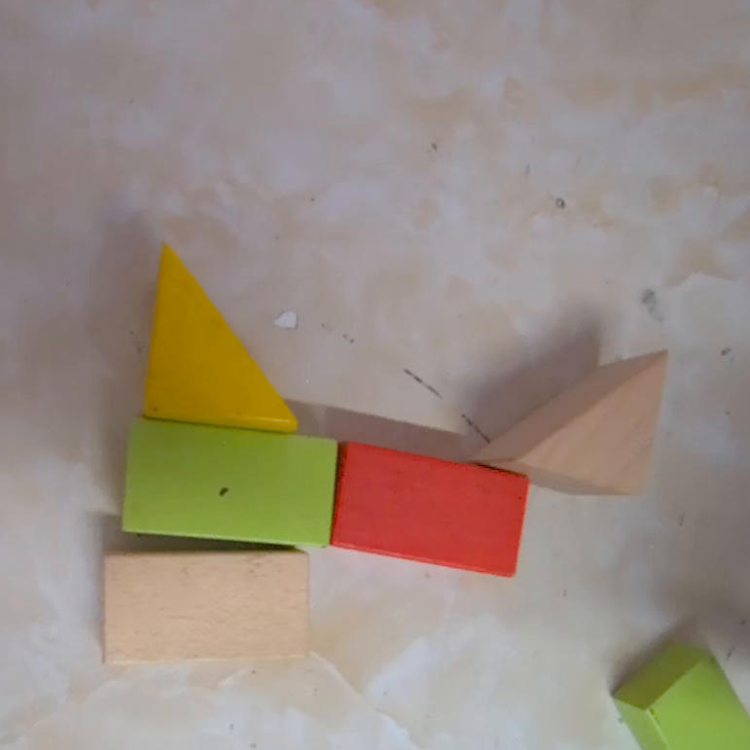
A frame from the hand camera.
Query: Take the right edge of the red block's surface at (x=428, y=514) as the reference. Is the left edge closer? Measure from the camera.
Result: Yes.
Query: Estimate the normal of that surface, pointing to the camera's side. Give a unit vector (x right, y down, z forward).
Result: x=0.39, y=-0.16, z=-0.91
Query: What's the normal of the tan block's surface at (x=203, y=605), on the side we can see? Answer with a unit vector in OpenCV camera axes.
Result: x=0.38, y=-0.15, z=-0.91
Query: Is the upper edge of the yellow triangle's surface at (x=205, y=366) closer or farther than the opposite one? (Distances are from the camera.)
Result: Farther.
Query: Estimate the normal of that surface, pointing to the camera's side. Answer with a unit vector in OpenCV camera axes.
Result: x=0.35, y=-0.17, z=-0.92
